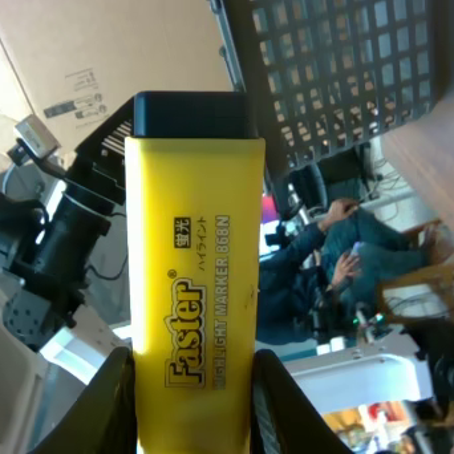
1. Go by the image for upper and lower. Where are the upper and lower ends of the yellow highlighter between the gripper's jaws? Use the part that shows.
column 191, row 93 and column 191, row 453
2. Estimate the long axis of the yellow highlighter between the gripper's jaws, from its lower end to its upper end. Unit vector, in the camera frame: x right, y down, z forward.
(0.01, -0.98, -0.21)
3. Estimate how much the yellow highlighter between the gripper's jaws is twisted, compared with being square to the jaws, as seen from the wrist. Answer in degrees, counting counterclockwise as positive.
0
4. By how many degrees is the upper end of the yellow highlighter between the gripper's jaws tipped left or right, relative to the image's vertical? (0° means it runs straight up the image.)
0 deg
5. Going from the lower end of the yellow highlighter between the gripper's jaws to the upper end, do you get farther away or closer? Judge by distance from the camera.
closer
